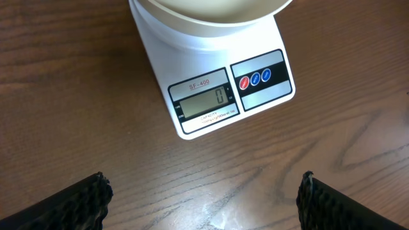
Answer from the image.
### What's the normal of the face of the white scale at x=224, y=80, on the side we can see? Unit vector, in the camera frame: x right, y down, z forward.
x=0.22, y=0.04, z=-0.97

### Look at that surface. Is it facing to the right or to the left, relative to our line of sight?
right

